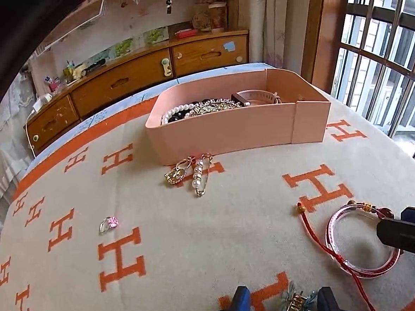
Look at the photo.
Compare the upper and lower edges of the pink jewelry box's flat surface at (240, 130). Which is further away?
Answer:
the lower edge
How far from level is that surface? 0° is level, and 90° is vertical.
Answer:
90 degrees
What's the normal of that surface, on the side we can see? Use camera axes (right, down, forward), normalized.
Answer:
(0.04, 0.58, -0.81)
